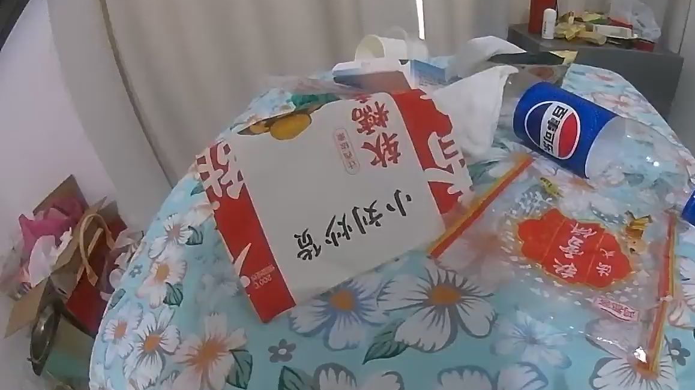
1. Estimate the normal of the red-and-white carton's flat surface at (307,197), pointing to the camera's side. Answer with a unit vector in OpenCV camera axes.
x=0.04, y=-0.15, z=-0.99
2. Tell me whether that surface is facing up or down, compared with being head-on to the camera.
Up.
